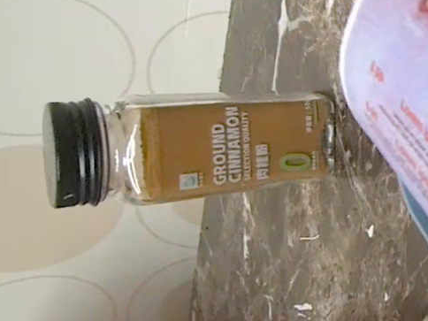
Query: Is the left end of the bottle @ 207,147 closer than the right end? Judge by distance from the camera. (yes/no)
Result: Yes.
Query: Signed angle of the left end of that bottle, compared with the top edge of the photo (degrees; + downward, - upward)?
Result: 5
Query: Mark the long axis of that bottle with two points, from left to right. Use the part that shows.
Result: 44,161 and 336,136
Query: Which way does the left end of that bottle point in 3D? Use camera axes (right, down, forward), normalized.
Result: [-0.98, 0.08, -0.18]
